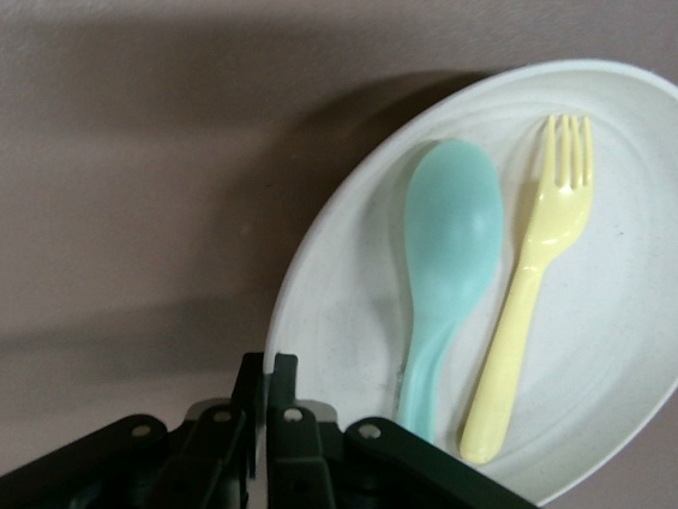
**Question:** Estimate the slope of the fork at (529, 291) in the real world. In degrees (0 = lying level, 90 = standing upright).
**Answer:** 4°

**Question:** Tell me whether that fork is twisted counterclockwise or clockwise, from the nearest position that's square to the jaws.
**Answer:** Clockwise

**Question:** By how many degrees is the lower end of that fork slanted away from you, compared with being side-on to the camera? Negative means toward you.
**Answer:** 25

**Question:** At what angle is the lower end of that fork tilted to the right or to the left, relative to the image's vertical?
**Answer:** To the left by 19°

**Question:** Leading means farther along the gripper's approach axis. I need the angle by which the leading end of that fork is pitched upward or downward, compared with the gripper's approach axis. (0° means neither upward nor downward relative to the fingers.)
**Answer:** Downward by 74°

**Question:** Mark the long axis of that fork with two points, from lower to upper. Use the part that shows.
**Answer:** (469, 460) and (588, 118)

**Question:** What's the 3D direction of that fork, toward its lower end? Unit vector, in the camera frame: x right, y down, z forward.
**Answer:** [-0.16, 0.90, 0.40]

